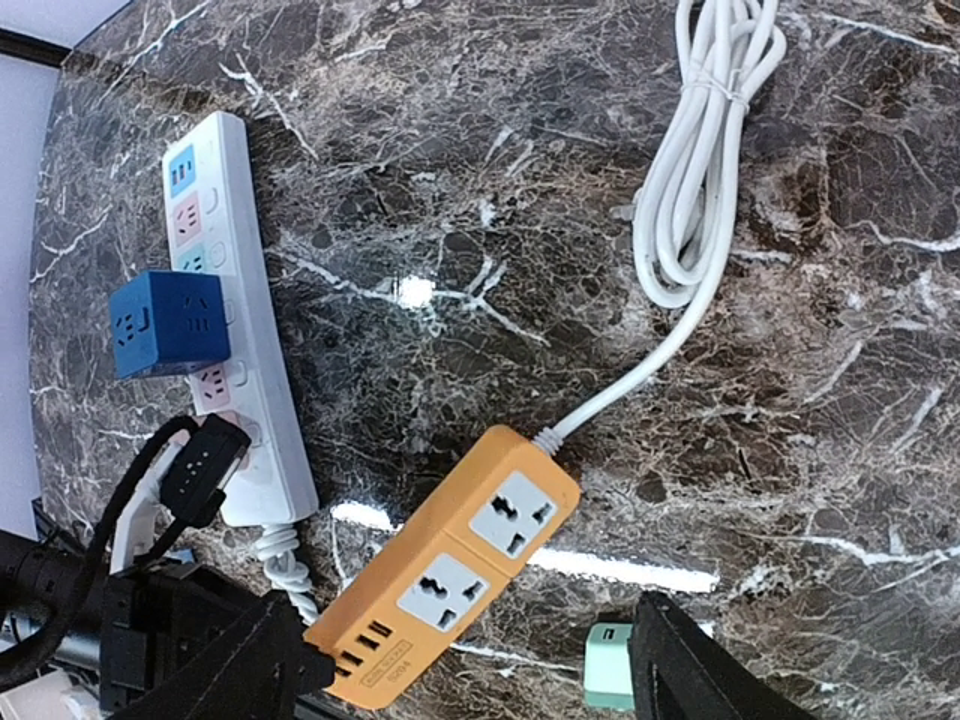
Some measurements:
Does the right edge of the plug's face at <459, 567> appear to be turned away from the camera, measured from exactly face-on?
yes
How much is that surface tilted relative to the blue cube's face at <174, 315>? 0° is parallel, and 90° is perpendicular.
52°
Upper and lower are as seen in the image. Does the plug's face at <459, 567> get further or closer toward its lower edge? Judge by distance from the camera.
further
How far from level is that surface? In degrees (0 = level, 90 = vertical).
42°
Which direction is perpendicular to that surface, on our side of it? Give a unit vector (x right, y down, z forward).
[0.32, 0.16, -0.93]
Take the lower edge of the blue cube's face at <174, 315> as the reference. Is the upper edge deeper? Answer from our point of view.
yes
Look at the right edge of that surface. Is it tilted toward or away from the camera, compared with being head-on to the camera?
away from the camera
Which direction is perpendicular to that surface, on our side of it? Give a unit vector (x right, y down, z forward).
[0.90, -0.20, -0.38]
